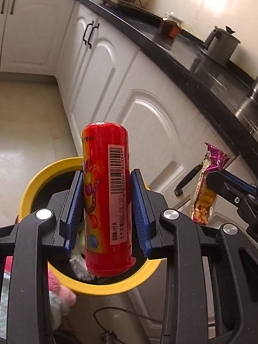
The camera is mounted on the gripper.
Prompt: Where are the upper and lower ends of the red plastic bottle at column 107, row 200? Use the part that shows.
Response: column 104, row 122 and column 110, row 276

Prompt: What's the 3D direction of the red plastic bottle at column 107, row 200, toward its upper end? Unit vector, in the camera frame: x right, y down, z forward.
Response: (-0.06, -1.00, 0.07)

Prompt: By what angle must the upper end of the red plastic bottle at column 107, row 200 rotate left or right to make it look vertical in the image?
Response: turn it right by 2°

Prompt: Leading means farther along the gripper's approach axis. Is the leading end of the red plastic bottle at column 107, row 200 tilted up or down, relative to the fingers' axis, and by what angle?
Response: up by 58°

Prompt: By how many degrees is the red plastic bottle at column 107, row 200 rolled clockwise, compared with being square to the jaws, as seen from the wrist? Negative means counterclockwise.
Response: -3

